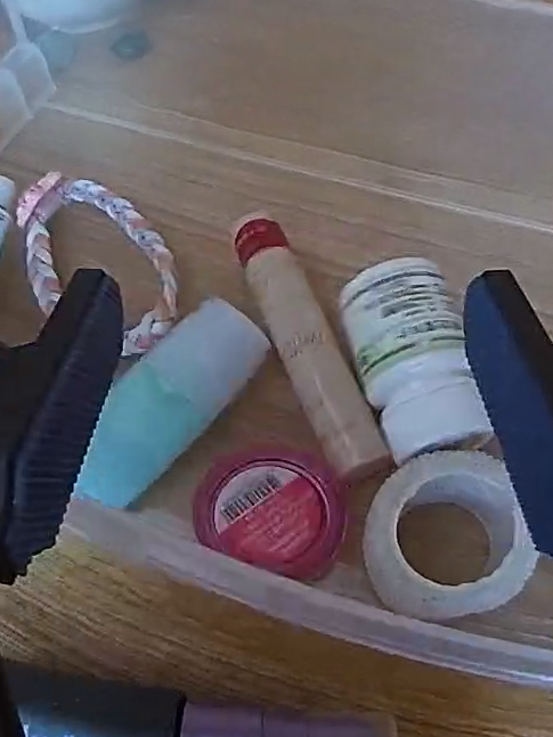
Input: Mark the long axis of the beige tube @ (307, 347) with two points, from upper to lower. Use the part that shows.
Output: (251, 216) and (366, 476)
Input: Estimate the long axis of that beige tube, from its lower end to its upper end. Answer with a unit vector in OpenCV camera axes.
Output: [-0.32, -0.82, 0.47]
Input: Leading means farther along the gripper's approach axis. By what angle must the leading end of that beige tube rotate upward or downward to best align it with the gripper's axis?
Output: Turn it 25 degrees downward
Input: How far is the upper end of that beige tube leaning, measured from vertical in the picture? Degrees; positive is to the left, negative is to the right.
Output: 24
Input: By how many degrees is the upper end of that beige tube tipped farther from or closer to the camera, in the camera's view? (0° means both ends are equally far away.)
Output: 30 degrees farther from the camera
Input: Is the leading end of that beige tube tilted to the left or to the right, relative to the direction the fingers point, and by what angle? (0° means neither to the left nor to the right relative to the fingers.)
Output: 21 degrees to the left
